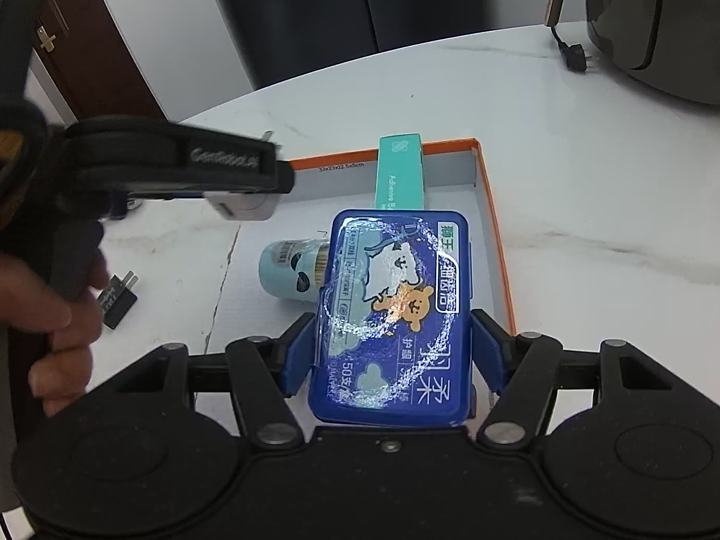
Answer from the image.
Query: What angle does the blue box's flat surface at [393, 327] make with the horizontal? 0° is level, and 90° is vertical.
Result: 9°
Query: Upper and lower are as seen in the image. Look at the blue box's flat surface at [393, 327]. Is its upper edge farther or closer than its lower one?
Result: farther
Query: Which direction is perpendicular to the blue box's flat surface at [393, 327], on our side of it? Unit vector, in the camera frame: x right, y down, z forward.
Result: (-0.13, -0.45, -0.88)
